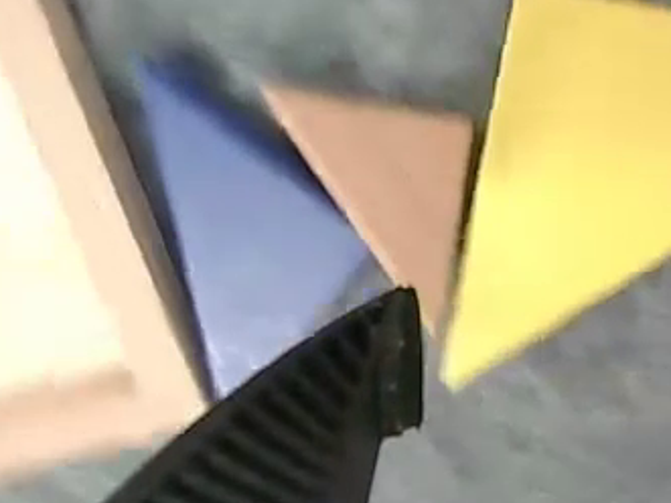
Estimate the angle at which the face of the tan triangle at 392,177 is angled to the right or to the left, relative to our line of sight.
To the left by 4°.

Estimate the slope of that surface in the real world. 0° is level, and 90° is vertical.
5°.

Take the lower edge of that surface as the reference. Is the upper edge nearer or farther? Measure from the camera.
Nearer.

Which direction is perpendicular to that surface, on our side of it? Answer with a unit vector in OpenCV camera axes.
x=-0.12, y=0.37, z=-0.92

